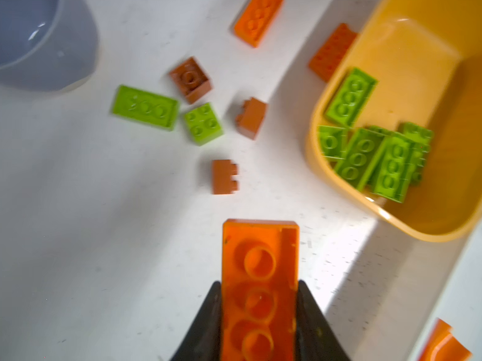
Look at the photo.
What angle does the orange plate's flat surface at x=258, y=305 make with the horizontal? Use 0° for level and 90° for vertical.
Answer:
6 degrees
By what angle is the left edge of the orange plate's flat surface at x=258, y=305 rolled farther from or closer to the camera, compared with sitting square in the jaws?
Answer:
4 degrees farther
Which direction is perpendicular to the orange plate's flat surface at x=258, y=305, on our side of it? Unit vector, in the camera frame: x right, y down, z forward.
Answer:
[-0.14, -0.05, -0.99]
